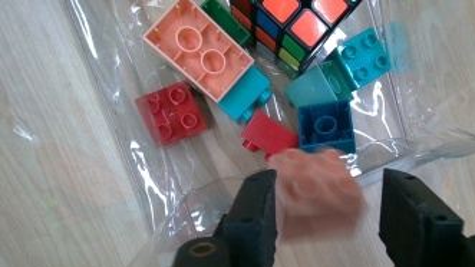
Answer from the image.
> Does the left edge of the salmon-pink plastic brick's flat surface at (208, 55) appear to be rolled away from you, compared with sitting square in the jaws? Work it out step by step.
Normal (right, down, forward): (0.03, 0.07, -1.00)
Line between the fingertips: (0.98, -0.01, -0.20)
Result: no
